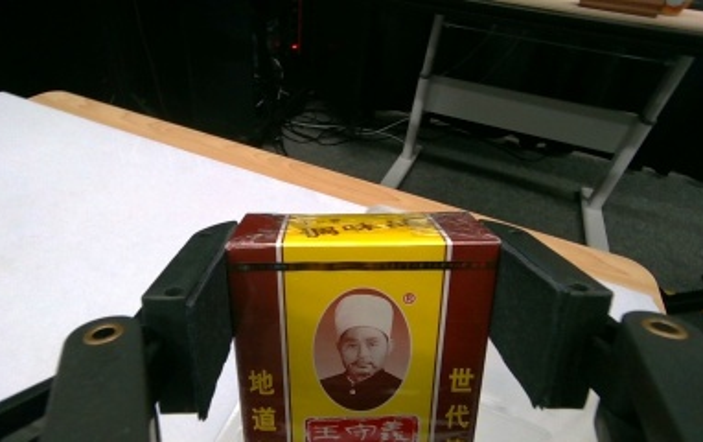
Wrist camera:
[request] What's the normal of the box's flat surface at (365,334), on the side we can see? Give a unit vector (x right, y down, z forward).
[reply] [0.08, 0.28, -0.96]
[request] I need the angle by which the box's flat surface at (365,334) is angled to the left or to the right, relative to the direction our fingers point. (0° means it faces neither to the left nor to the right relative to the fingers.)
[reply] 0°
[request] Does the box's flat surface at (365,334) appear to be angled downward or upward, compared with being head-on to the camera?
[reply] down
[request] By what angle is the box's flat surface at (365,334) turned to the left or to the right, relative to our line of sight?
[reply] right by 7°
